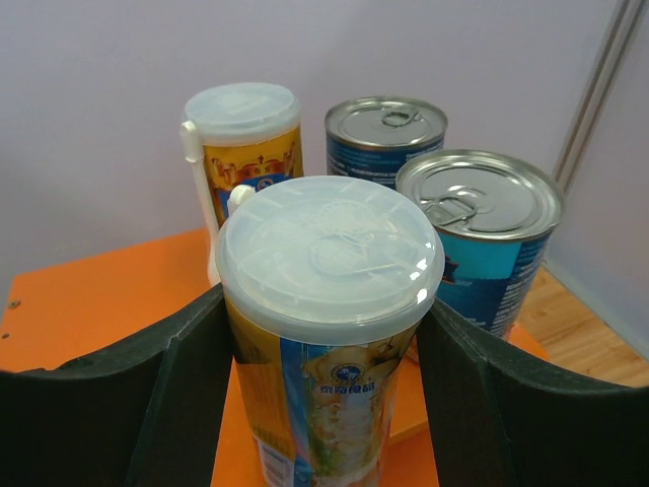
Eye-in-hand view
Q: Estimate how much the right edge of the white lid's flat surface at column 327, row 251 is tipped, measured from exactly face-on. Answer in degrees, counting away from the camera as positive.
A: 2
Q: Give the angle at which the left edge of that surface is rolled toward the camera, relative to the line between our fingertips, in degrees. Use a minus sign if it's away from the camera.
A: 1
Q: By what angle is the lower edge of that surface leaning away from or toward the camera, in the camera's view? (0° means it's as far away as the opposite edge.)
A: Toward by 45 degrees.
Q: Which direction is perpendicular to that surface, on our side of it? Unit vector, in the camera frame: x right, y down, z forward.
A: x=0.01, y=-0.72, z=-0.70
